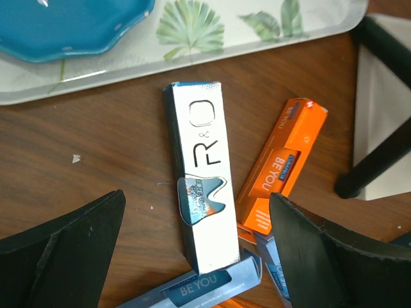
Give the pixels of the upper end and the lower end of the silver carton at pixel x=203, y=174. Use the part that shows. x=192, y=80 and x=214, y=272
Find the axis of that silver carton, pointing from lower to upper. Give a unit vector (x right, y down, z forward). [-0.11, -0.98, -0.19]
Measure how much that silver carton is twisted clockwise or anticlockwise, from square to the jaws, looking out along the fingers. anticlockwise by 8°
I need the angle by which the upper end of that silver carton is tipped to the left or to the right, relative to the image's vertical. to the left by 7°
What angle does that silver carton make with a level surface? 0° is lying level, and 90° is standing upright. 1°
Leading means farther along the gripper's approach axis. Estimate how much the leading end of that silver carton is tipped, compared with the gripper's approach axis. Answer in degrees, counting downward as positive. -53
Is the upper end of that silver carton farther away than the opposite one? no
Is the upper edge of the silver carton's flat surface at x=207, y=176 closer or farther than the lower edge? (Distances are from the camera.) closer
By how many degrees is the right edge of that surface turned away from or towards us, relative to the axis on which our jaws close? away from us by 20°
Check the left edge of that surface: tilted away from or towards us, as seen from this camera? towards us
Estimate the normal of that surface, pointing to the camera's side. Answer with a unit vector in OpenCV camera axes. [0.33, 0.13, -0.93]
